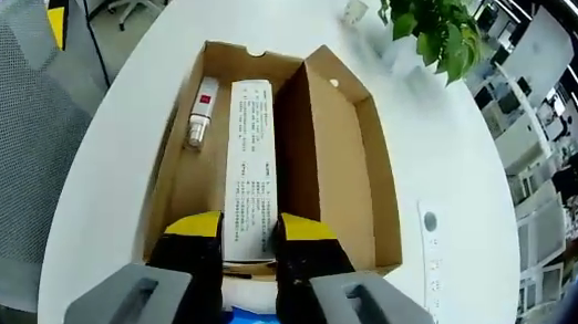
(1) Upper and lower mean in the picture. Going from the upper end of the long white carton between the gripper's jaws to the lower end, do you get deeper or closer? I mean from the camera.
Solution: Closer
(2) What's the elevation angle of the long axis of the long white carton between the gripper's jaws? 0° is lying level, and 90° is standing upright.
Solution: 1 deg
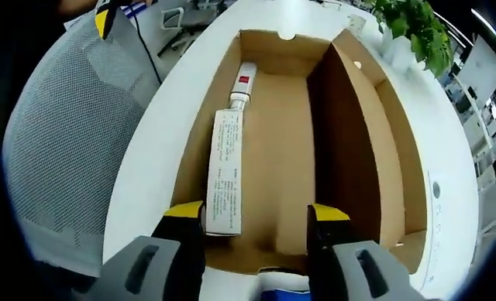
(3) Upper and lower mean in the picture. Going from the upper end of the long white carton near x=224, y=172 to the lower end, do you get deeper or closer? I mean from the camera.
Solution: Closer
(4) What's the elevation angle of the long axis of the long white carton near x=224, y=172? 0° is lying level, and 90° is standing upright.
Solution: 1 deg
